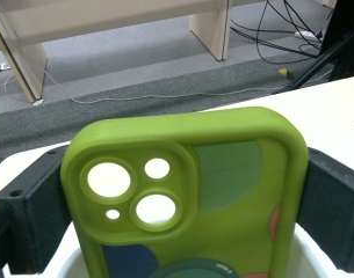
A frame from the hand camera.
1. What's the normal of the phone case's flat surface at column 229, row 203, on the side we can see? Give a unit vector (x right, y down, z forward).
[0.16, 0.39, -0.91]
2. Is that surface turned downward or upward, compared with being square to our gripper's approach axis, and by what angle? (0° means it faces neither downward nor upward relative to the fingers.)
5 deg down.
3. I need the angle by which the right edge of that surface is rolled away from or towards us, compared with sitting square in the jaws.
6 deg away.
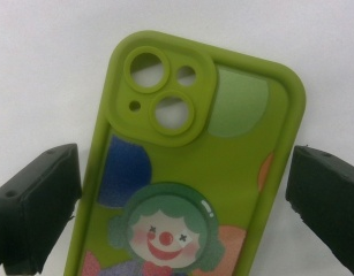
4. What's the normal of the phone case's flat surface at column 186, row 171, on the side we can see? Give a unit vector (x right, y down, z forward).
[0.02, 0.14, -0.99]
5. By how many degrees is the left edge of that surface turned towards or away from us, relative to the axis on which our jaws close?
3 deg away.
